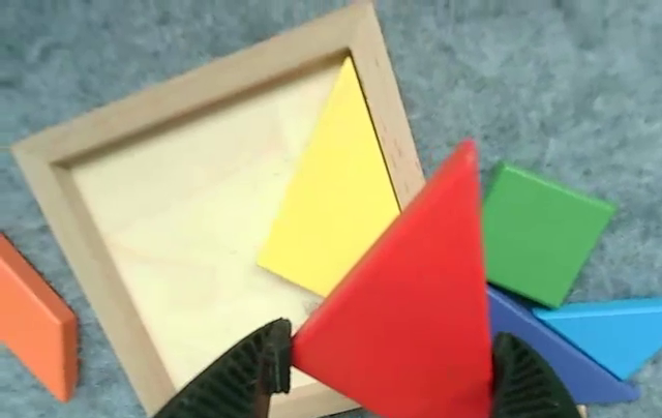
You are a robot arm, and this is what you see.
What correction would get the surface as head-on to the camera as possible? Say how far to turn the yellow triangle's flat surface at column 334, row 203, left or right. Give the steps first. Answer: Normal (right, down, forward): [-0.13, 0.19, -0.97]
Result: turn it 7° right
